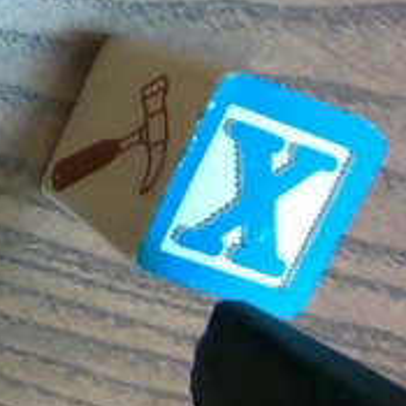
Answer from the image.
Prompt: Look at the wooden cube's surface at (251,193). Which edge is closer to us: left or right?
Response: left

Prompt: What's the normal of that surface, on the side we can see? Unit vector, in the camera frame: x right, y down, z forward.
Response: (0.54, 0.33, -0.77)

